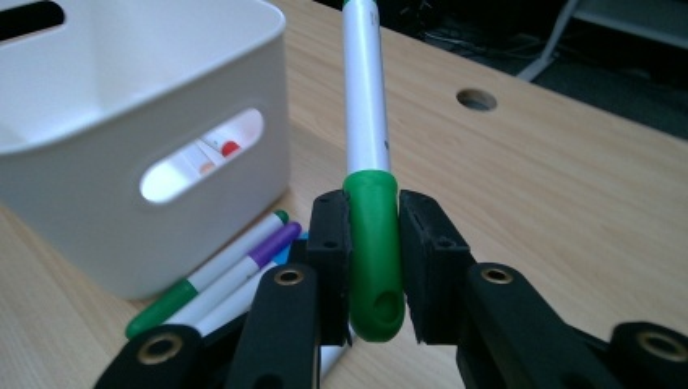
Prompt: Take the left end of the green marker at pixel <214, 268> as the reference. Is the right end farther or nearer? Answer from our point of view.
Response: farther

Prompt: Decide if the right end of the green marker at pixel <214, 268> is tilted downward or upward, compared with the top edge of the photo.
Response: up

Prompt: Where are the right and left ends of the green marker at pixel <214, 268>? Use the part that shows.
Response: <285, 211> and <128, 337>

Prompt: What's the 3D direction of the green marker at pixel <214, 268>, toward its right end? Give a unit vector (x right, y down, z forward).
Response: (0.64, -0.55, 0.54)

